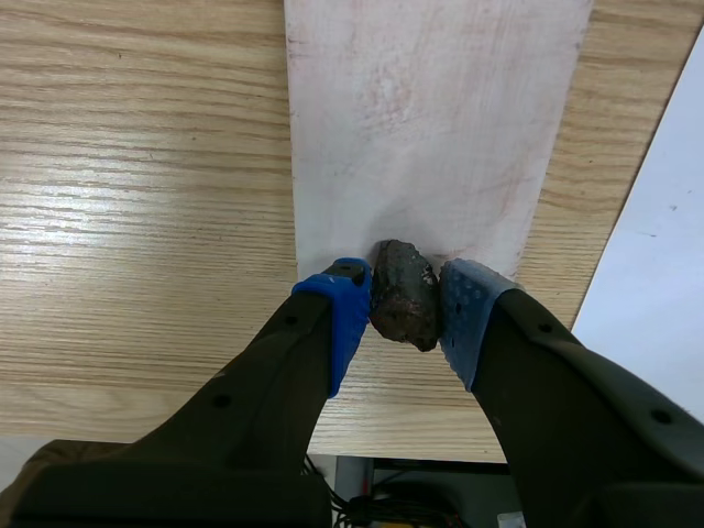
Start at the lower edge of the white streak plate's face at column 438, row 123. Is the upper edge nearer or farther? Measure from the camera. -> nearer
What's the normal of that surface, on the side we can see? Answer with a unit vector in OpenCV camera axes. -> (-0.01, 0.58, -0.81)
